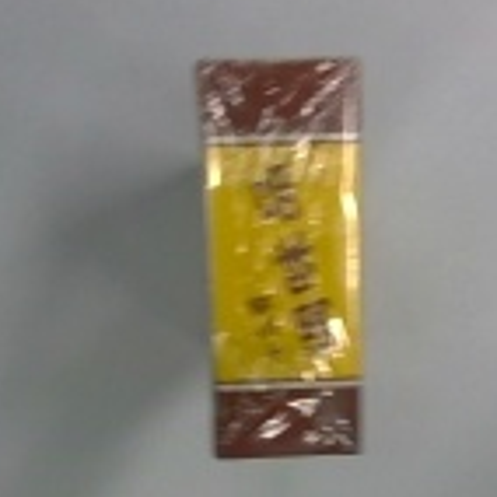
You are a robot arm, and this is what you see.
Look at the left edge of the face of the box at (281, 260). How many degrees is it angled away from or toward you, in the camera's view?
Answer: 4° toward me.
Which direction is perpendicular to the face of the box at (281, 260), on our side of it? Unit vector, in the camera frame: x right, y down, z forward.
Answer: (0.03, -0.01, -1.00)
